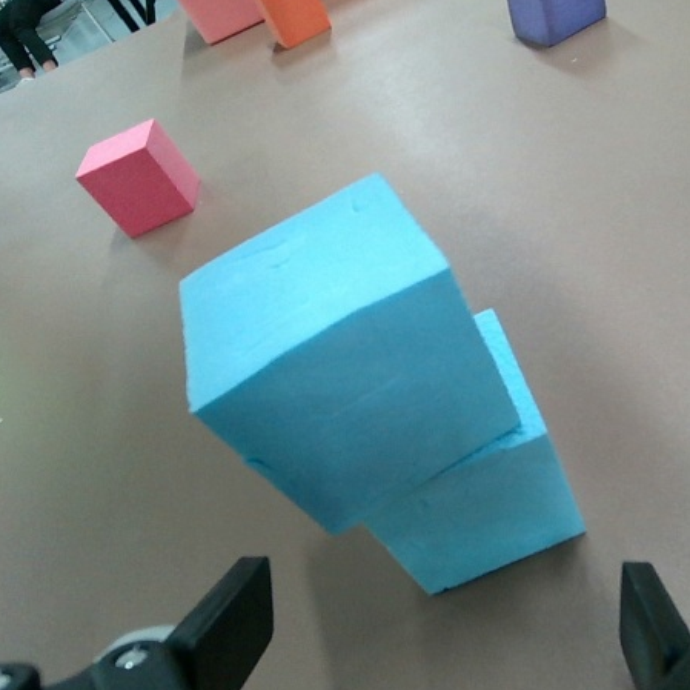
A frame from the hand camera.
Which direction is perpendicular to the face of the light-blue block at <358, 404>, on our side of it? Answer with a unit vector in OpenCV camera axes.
(0.19, 0.57, -0.80)

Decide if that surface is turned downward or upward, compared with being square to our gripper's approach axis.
Down

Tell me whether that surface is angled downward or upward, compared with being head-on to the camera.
Down

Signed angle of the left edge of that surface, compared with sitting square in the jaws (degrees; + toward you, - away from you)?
21

